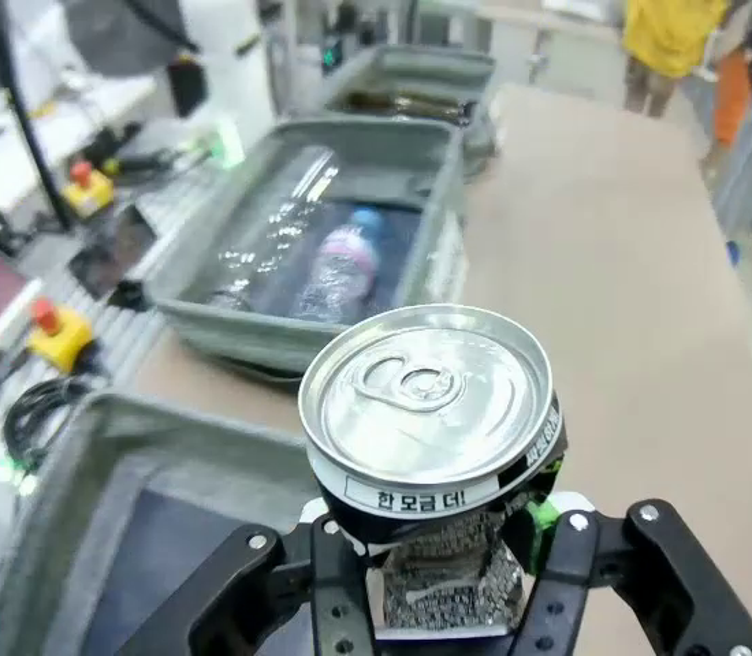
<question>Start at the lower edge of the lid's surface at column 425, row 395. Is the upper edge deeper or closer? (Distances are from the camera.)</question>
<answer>deeper</answer>
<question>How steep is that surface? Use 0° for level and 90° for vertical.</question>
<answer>10 degrees</answer>
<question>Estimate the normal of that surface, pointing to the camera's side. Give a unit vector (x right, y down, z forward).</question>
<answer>x=-0.15, y=-0.71, z=-0.69</answer>
